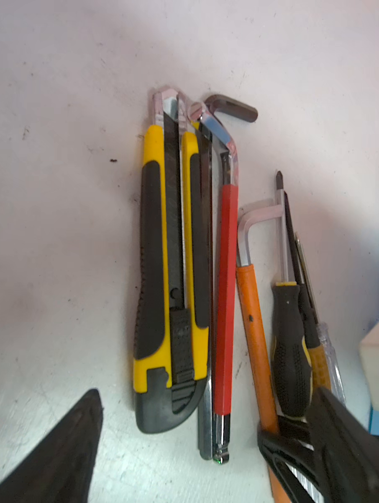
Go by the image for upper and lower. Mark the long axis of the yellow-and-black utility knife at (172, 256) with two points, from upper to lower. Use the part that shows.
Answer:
(171, 87) and (173, 431)
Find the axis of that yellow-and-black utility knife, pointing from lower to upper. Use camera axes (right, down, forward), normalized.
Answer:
x=-0.01, y=-1.00, z=0.07
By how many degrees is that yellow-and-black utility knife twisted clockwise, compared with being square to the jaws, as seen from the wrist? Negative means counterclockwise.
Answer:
-1
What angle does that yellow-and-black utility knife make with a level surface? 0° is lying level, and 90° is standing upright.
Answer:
3°
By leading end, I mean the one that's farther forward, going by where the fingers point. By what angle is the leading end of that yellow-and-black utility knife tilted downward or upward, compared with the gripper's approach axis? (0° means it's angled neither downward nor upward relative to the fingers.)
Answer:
Up by 59°
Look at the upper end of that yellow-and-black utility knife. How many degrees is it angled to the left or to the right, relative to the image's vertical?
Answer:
0°
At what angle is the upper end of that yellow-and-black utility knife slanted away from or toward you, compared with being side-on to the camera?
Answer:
Away by 4°
